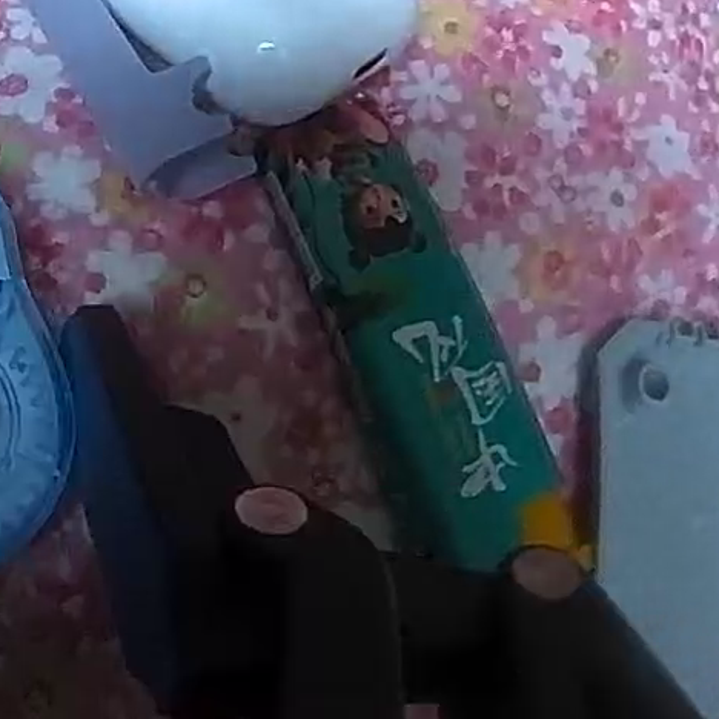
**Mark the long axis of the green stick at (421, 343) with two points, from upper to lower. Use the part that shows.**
(305, 105) and (517, 587)

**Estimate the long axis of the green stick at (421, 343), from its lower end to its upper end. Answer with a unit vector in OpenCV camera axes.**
x=-0.40, y=-0.89, z=0.21

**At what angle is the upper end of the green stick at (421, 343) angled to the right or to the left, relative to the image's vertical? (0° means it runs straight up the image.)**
24° left

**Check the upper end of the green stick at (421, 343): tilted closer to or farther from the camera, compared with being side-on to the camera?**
farther

